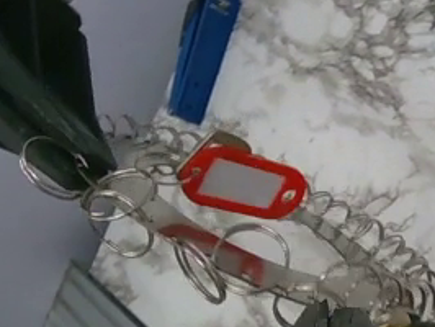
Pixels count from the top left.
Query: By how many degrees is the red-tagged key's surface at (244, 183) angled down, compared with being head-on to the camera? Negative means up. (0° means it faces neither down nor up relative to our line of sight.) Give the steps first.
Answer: Normal (right, down, forward): x=0.30, y=0.14, z=-0.94
Result: 10
